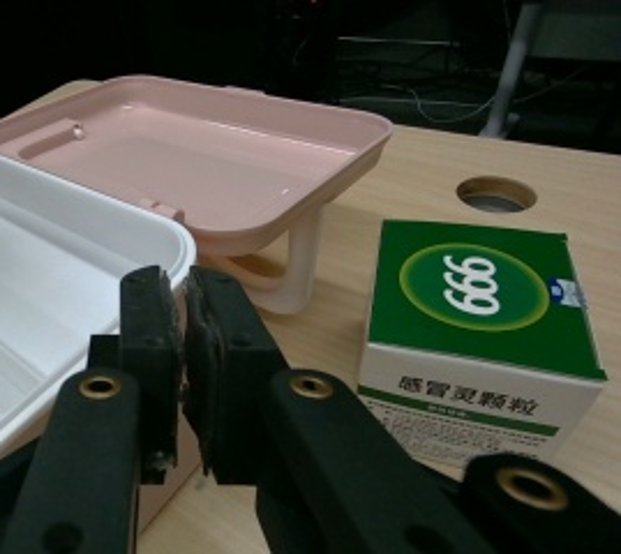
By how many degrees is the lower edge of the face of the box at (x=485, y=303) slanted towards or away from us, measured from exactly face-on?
46 deg towards us.

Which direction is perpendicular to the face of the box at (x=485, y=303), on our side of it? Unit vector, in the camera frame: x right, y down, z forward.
x=0.05, y=-0.73, z=-0.68

